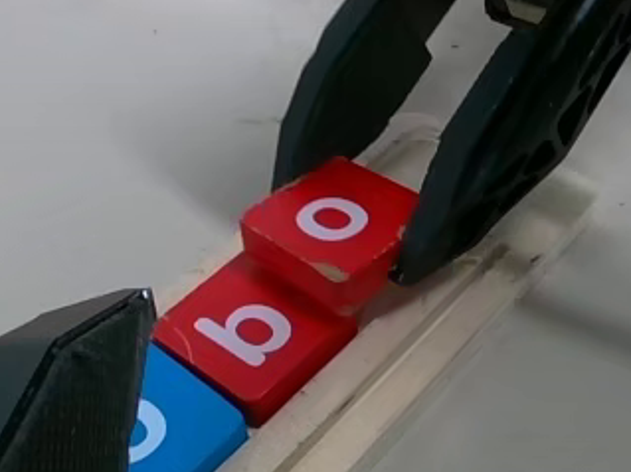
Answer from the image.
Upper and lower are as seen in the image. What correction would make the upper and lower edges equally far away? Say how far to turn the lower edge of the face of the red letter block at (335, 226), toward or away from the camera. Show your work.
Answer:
Normal (right, down, forward): [-0.09, -0.74, -0.66]
Result: Turn it away from the camera by 49°.
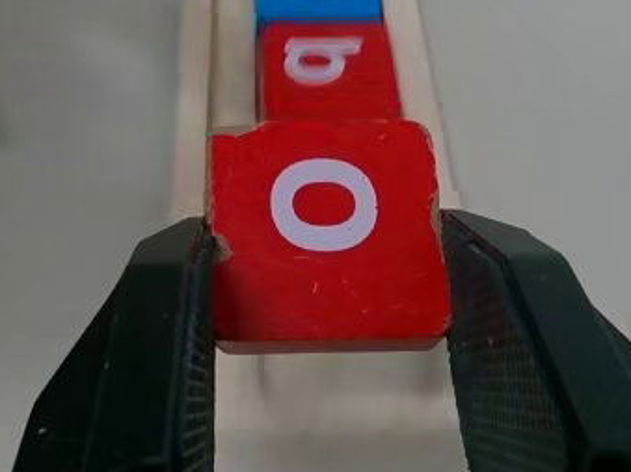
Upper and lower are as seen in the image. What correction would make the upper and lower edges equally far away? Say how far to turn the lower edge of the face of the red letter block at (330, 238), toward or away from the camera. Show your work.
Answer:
Normal (right, down, forward): [0.03, -0.48, -0.88]
Result: Turn it away from the camera by 28°.
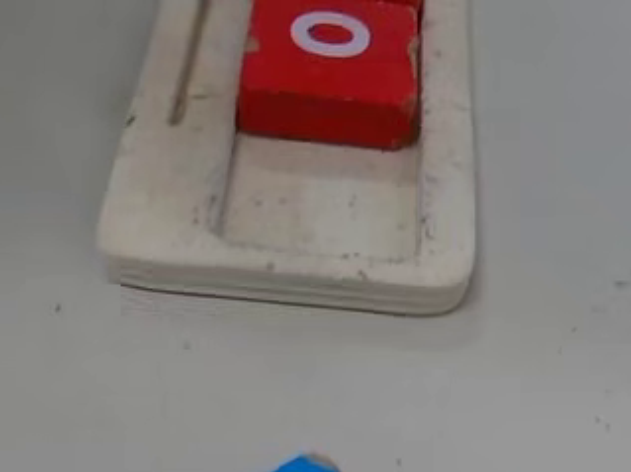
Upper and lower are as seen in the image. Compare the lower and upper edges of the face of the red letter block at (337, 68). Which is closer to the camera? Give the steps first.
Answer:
Normal (right, down, forward): [0.10, -0.70, -0.70]
Result: Lower.
